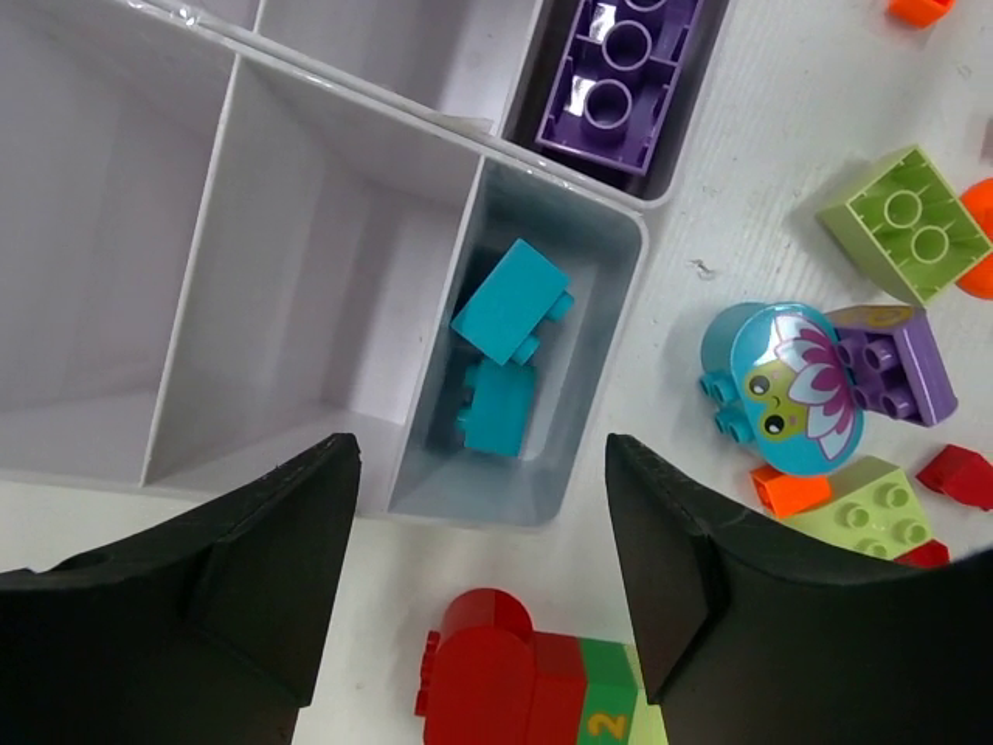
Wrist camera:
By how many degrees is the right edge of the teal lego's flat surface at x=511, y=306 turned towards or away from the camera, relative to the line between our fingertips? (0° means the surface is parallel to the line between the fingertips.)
0 degrees.

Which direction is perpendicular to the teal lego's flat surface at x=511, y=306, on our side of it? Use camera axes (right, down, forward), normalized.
(-0.01, 0.11, -0.99)

